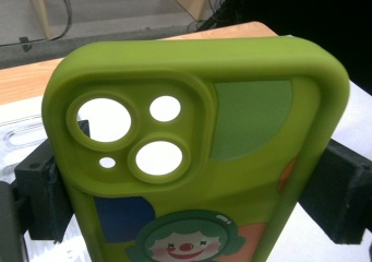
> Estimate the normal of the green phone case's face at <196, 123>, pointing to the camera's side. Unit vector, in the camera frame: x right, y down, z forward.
(0.17, 0.52, -0.83)
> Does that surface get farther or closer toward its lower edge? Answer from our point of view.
farther
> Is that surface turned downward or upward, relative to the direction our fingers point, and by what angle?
14° down
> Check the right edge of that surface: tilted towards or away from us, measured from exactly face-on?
away
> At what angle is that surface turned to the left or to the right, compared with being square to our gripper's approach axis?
4° right
